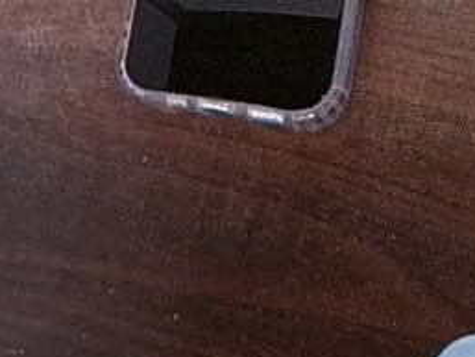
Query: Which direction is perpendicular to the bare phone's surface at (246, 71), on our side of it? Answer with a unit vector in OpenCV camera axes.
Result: [-0.38, -0.23, -0.90]
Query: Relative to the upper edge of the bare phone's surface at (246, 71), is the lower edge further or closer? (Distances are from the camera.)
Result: Closer
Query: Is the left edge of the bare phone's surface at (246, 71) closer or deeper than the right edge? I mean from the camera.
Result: Deeper
